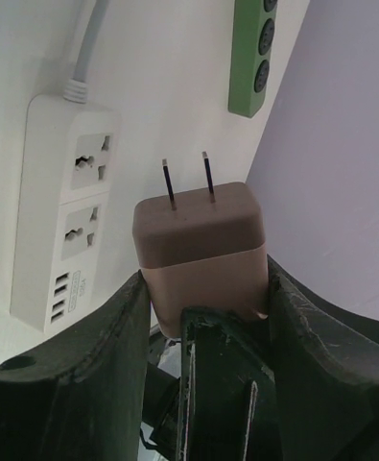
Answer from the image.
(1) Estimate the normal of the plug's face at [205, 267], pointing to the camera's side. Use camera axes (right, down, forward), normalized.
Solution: x=0.04, y=0.40, z=-0.92
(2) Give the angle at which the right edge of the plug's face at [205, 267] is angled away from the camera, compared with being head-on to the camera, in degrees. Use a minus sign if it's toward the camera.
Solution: 5
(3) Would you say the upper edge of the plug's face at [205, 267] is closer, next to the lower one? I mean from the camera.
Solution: yes
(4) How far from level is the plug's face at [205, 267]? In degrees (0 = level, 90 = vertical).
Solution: 60 deg
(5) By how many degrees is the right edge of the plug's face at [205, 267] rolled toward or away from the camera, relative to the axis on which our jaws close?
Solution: 6 deg away
